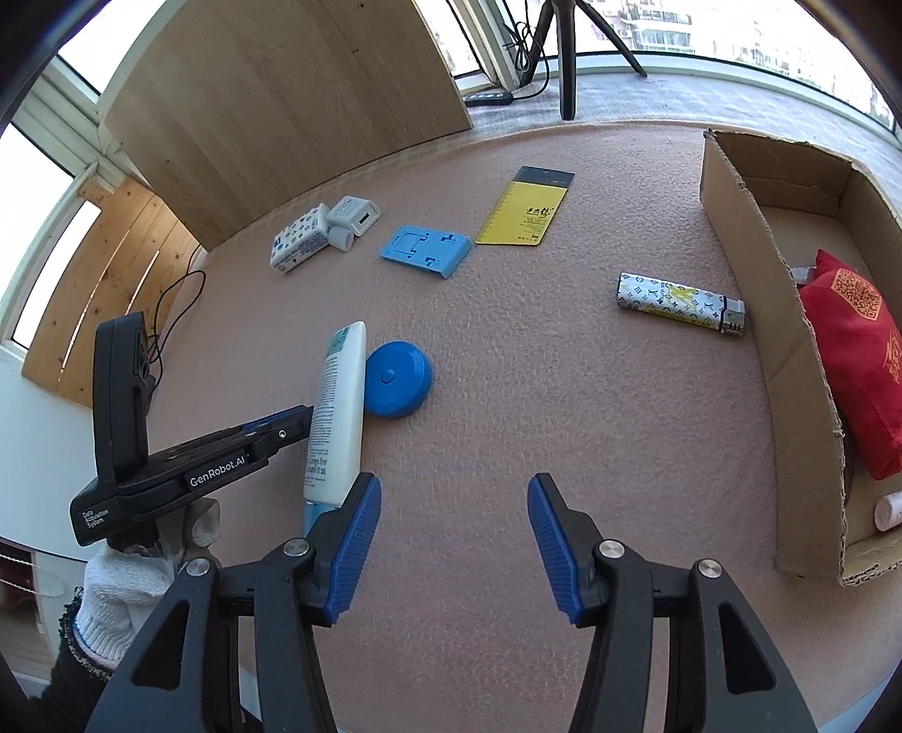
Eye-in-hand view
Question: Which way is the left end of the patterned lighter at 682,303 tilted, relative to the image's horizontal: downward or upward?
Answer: Up

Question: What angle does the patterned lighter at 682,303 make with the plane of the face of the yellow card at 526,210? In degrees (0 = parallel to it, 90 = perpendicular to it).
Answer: 1°

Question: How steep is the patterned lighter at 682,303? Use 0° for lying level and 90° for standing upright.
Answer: 0°

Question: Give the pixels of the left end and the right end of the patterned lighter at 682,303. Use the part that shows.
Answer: 617,288 and 745,321

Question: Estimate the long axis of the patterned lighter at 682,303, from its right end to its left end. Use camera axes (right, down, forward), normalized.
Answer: x=-0.85, y=-0.22, z=0.48

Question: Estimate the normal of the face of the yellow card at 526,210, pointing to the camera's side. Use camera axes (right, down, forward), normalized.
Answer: x=-0.39, y=-0.39, z=-0.83

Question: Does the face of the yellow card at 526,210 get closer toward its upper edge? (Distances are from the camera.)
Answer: No

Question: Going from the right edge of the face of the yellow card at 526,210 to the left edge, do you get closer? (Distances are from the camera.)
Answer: No

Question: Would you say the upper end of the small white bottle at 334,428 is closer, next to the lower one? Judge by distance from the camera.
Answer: No

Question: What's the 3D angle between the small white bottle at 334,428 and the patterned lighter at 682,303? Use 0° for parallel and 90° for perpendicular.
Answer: 72°

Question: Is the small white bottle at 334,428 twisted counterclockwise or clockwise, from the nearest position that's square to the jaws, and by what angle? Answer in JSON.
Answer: {"direction": "CW", "degrees": 7}

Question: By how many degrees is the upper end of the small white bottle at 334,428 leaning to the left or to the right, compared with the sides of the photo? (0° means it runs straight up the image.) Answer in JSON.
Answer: {"direction": "right", "degrees": 10}

